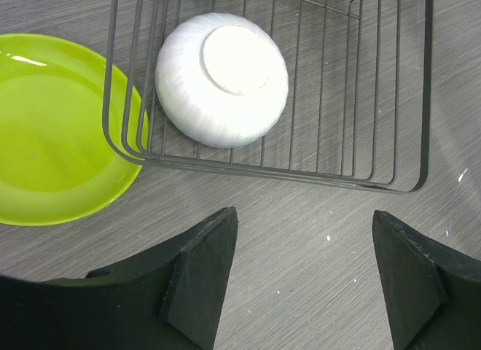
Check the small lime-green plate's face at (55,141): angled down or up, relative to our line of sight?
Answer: up
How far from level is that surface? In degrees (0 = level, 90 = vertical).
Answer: 1 degree
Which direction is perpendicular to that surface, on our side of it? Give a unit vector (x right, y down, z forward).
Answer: (0.20, -0.09, -0.98)
